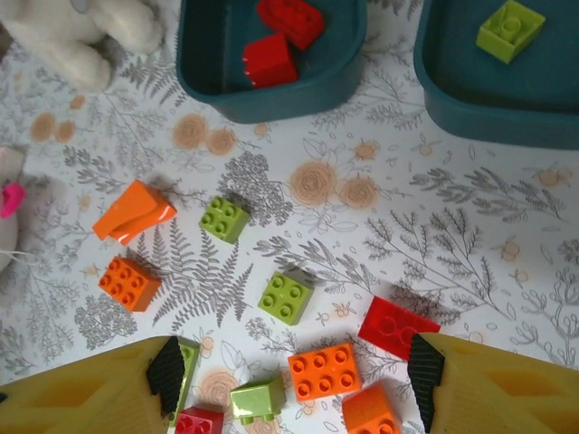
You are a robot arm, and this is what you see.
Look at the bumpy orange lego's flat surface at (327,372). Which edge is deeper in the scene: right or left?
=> left
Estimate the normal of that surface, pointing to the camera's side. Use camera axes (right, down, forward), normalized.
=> x=-0.28, y=-0.25, z=-0.93
